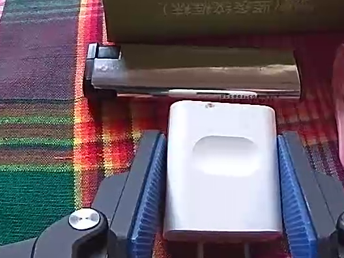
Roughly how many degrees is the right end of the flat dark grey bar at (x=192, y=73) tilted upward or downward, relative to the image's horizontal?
0°
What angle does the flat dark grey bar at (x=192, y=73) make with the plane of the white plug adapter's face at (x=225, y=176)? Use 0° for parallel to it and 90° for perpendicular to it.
1°
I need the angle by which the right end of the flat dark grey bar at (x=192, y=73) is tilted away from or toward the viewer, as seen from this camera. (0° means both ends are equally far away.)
away by 5°
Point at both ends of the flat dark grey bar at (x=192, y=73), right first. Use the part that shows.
(x=300, y=73) and (x=85, y=71)
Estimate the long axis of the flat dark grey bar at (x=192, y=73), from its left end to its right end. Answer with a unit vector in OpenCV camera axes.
(1.00, 0.00, 0.03)
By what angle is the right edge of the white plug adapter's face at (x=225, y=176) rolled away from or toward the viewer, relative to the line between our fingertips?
away by 5°
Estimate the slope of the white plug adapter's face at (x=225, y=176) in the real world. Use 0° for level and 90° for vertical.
4°
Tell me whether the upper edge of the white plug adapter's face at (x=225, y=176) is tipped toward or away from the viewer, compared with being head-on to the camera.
away
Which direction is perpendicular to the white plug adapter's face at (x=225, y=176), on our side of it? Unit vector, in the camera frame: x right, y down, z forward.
(0.00, -0.39, -0.92)
